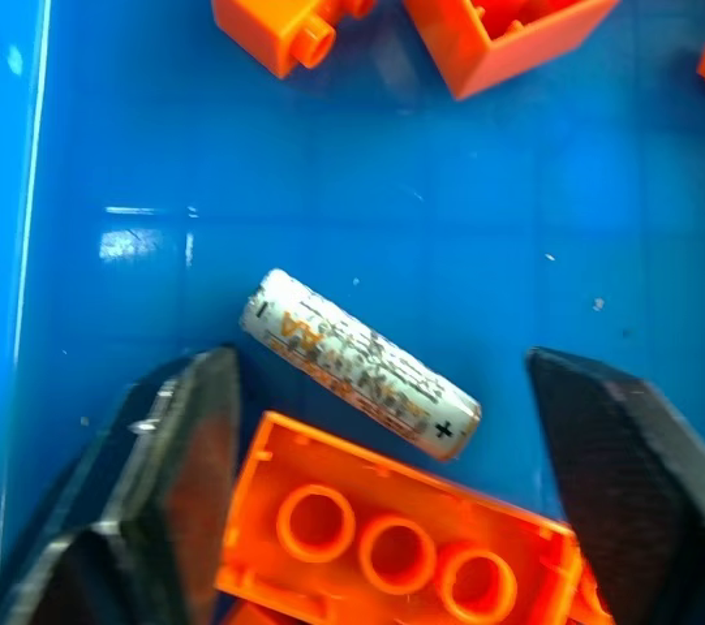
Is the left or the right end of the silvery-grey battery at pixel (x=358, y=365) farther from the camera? The right end
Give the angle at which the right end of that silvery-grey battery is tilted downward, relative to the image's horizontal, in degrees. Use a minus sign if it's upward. 35
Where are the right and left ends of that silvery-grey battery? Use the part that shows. (x=467, y=440) and (x=254, y=293)
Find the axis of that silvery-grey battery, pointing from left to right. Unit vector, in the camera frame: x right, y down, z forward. x=0.82, y=0.57, z=0.07
